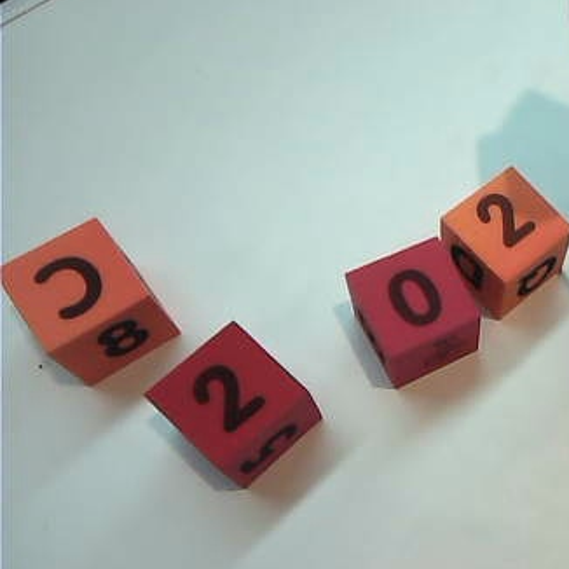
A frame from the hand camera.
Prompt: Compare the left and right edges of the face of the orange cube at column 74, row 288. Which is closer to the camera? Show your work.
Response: Normal (right, down, forward): [-0.15, -0.39, -0.91]
Result: The right edge

